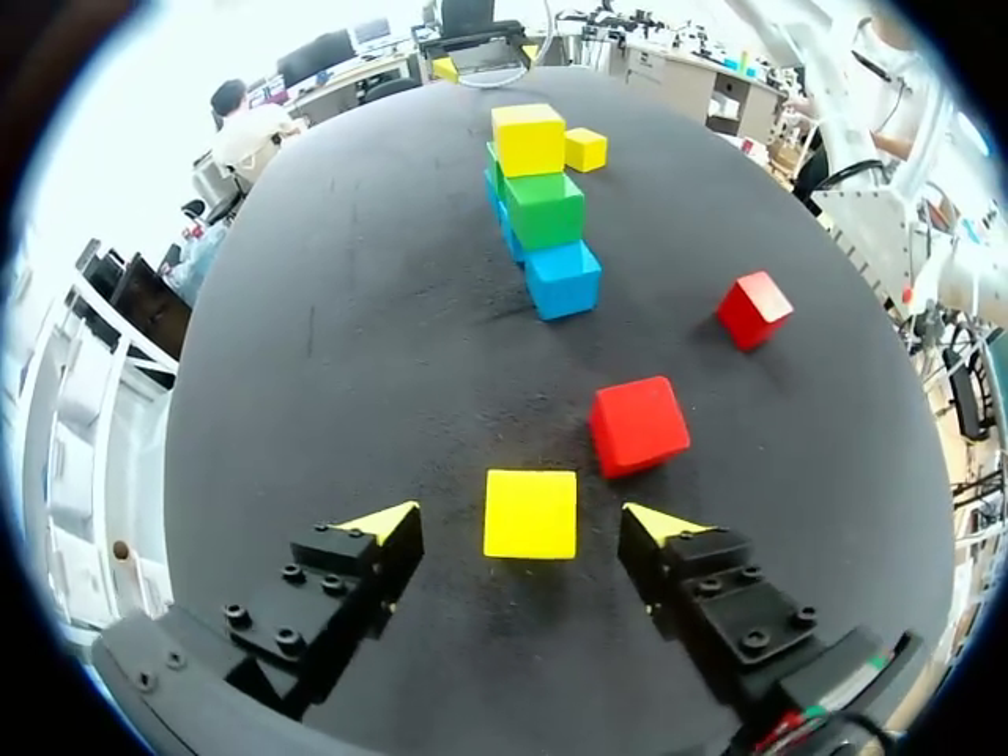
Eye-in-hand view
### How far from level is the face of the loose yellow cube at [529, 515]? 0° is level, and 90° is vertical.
3 degrees

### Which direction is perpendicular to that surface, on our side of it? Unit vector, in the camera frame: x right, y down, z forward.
x=-0.10, y=-0.49, z=-0.87

